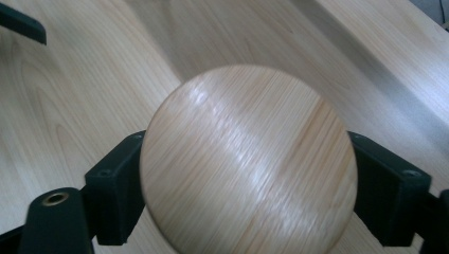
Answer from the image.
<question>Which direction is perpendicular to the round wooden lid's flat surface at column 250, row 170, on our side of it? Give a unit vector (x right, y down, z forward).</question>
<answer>x=0.06, y=-0.36, z=-0.93</answer>
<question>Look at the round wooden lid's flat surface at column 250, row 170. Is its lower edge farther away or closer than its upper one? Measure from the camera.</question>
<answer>closer</answer>
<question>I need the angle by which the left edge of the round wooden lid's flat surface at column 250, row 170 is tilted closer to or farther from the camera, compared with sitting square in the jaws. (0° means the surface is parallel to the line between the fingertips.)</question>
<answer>closer by 3°</answer>
